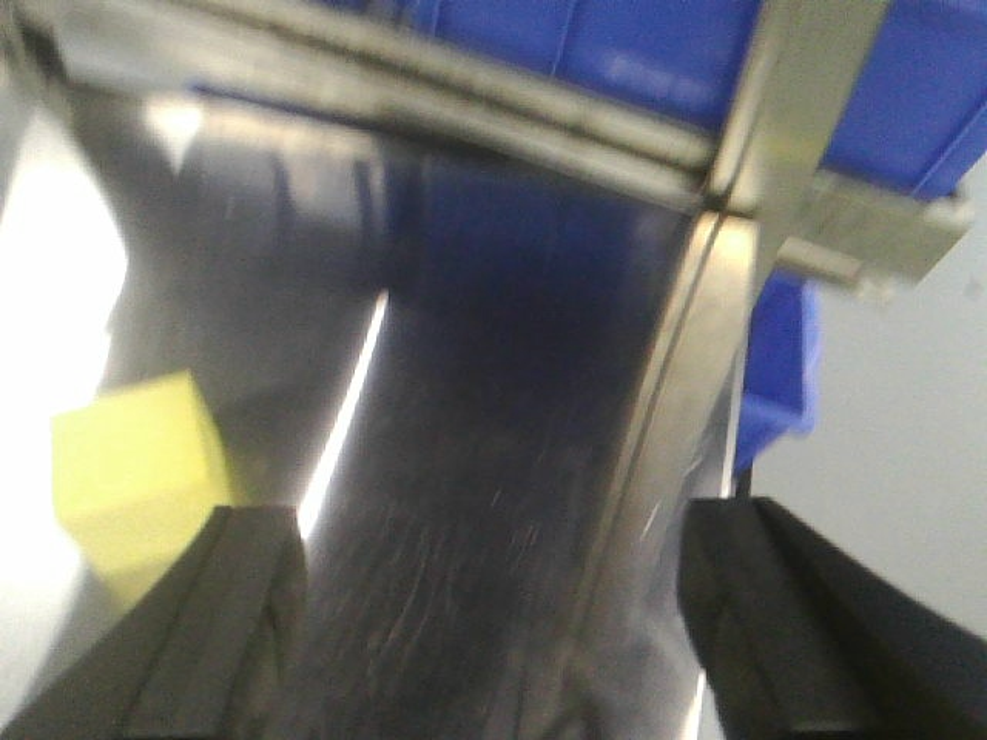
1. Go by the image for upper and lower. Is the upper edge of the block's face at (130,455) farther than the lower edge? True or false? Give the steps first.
Normal (right, down, forward): [0.08, -0.59, -0.81]
Result: true
